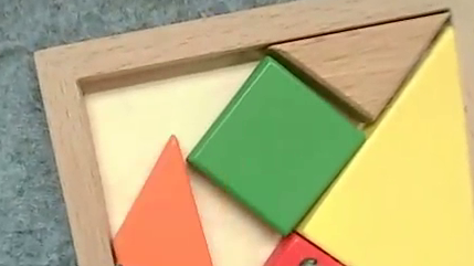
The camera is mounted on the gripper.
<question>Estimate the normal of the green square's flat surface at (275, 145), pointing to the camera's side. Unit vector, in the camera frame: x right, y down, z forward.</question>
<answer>x=0.17, y=-0.06, z=-0.98</answer>
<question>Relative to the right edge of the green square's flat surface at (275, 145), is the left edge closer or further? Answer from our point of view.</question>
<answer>Closer.</answer>
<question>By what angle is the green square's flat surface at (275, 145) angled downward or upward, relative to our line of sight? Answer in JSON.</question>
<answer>{"direction": "up", "degrees": 2}</answer>
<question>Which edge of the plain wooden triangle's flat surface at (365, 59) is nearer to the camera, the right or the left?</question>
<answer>Left.</answer>
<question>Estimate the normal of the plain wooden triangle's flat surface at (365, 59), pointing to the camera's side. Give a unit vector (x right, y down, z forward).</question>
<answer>x=0.17, y=-0.06, z=-0.98</answer>
